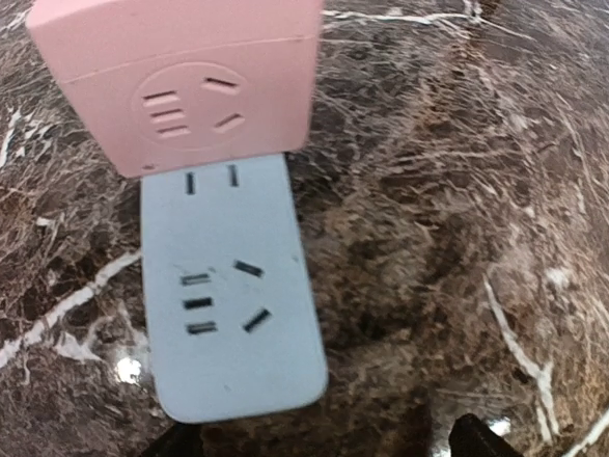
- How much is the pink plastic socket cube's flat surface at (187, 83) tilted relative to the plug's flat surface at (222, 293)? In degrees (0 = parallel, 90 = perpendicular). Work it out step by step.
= Normal (right, down, forward): x=0.21, y=0.91, z=-0.36
Other normal: x=0.05, y=-0.37, z=-0.93
Result: 89°
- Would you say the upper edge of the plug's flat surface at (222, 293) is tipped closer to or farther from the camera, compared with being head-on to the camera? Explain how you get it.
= Normal (right, down, forward): x=0.05, y=-0.37, z=-0.93
Result: farther
